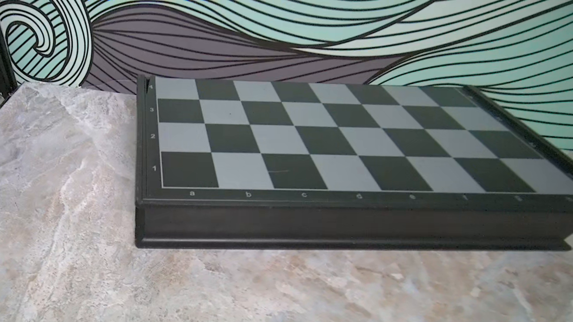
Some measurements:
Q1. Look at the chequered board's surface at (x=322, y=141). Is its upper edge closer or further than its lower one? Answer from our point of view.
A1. Further

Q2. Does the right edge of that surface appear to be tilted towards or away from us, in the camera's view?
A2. Away

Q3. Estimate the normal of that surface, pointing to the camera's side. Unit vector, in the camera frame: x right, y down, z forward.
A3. x=0.32, y=-0.80, z=-0.51

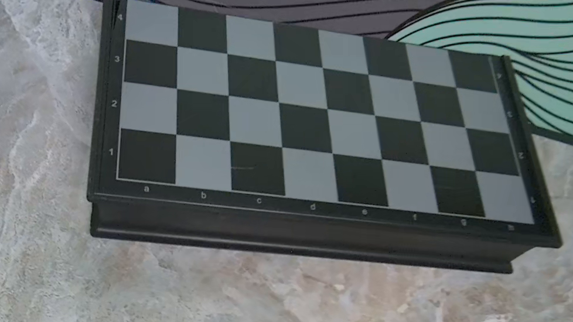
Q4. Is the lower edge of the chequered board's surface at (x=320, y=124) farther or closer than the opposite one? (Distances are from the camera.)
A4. Closer

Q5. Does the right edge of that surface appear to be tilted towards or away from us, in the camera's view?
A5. Away

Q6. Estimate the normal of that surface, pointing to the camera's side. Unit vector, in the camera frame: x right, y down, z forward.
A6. x=0.35, y=-0.64, z=-0.69

